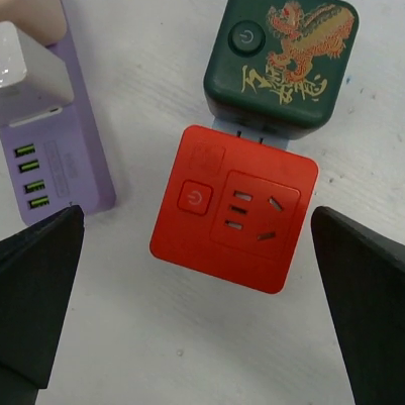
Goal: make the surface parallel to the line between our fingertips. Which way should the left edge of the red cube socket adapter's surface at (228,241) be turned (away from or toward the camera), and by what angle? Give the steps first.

Normal (right, down, forward): (-0.04, 0.07, -1.00)
Line between the fingertips: (1.00, 0.00, 0.00)
Result: turn it 2° toward the camera

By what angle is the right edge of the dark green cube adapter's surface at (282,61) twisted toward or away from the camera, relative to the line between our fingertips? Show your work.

Normal (right, down, forward): (-0.06, 0.07, -1.00)
Line between the fingertips: (1.00, 0.00, 0.00)
Result: 4° toward

